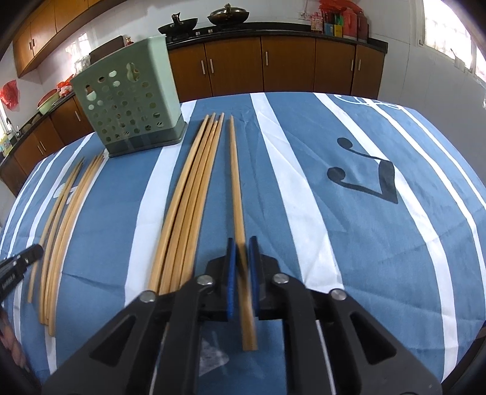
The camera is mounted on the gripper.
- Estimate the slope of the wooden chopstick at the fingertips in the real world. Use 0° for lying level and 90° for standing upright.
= 1°
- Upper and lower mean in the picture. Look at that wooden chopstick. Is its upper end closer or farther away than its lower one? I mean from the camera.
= farther away
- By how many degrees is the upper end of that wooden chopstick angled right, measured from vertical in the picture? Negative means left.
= -5
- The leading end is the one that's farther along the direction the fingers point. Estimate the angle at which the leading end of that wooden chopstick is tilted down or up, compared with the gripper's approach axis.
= 36° up
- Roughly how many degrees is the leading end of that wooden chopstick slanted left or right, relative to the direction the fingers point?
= 6° left
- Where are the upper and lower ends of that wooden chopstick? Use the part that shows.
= (x=231, y=115) and (x=250, y=350)
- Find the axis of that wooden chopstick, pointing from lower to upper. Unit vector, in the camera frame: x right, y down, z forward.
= [-0.08, -0.78, 0.63]
